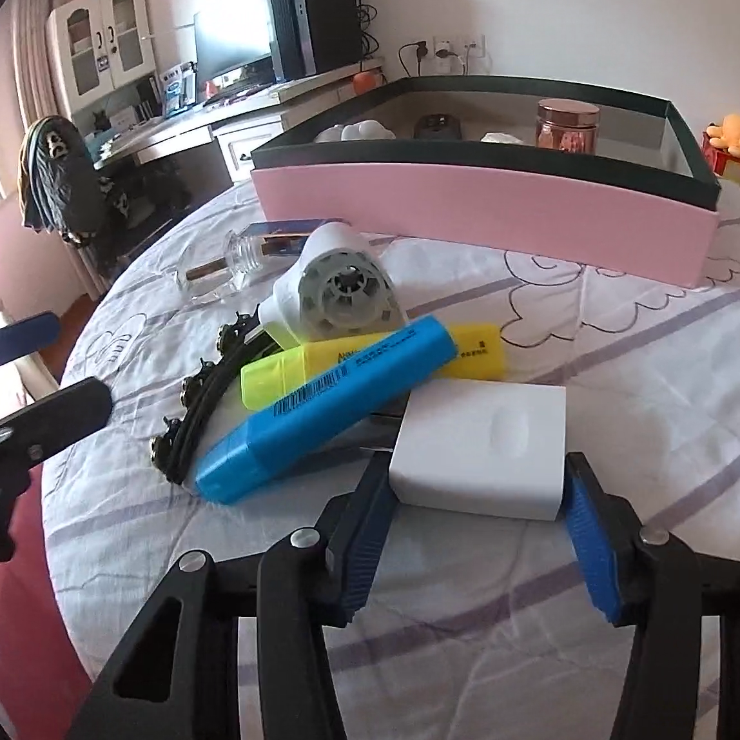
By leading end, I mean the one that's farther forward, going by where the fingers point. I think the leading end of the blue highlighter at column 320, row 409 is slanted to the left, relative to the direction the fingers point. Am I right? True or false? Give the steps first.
Ends: right column 447, row 330; left column 198, row 491
Axis, left to right (right, down, forward): x=0.85, y=-0.53, z=-0.06
Fingers: x=0.25, y=-0.27, z=0.93
Result: False
